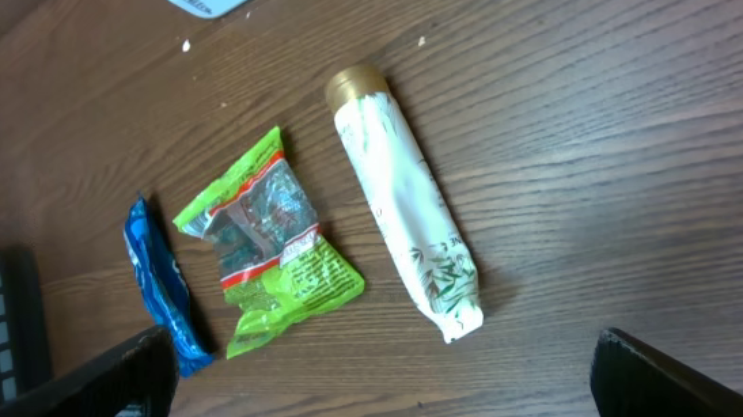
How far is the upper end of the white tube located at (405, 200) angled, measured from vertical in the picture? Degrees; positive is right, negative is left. -26
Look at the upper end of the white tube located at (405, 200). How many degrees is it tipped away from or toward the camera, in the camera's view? Away by 8°
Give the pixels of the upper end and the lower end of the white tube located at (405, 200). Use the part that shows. (343, 71) and (468, 333)
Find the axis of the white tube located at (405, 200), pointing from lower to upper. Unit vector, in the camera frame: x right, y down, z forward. (-0.41, -0.90, 0.14)
